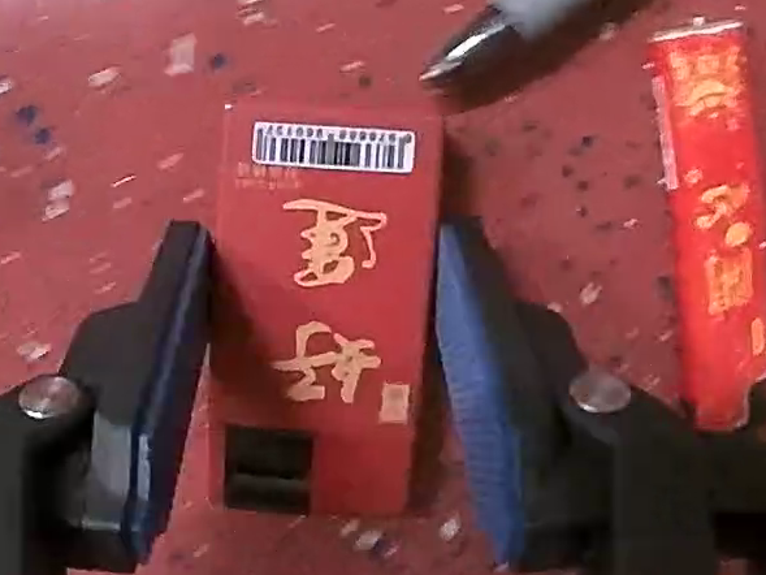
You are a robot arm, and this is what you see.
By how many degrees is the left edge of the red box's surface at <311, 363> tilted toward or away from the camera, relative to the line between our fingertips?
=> Away by 2°
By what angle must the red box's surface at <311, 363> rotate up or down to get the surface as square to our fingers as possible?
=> Turn it down by 18°
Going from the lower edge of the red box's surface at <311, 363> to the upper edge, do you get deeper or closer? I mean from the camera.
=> Closer
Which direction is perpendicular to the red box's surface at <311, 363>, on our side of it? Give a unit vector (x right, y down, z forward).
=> (0.05, 0.25, -0.97)
